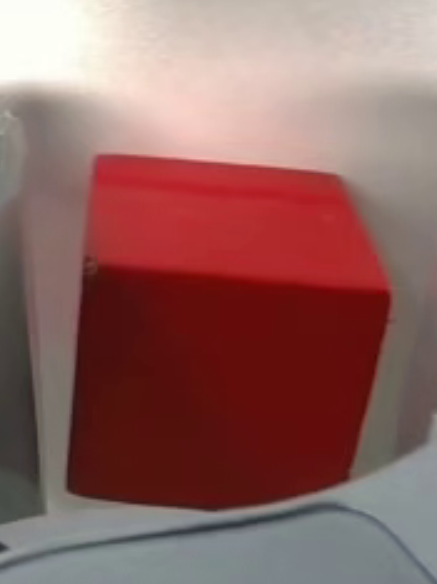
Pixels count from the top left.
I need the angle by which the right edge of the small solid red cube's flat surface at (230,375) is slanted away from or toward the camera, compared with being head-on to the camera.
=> 6° away
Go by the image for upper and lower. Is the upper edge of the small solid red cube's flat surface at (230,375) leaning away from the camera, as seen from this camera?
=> no
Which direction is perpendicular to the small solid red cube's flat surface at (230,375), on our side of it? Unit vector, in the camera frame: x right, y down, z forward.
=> [0.08, 0.46, -0.88]
